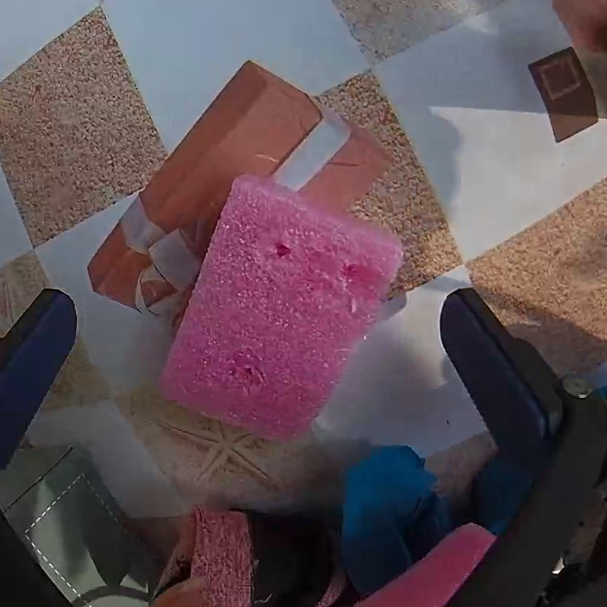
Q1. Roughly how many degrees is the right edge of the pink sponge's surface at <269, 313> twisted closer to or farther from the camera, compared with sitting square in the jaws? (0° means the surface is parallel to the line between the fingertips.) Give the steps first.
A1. Normal (right, down, forward): [-0.02, 0.39, -0.92]
Line between the fingertips: [0.99, -0.01, 0.12]
Result: 8 degrees closer.

